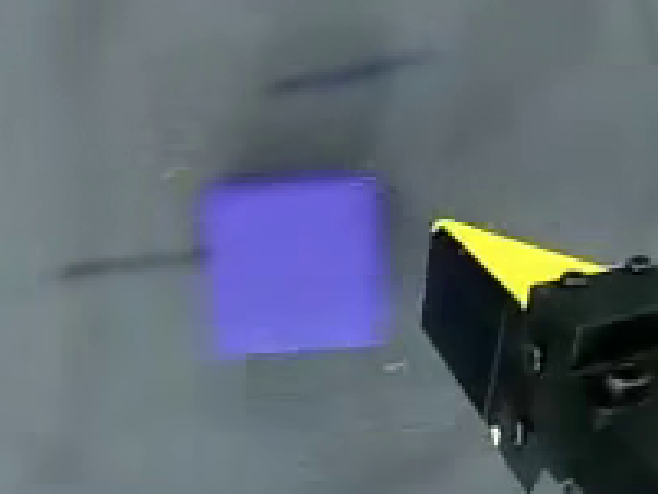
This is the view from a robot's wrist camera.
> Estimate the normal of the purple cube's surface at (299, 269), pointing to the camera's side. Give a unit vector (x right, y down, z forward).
(0.07, 0.15, -0.99)
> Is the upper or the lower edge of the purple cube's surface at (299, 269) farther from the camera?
The lower edge
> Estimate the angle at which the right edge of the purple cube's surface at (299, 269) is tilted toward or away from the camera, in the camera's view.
2° away from the camera
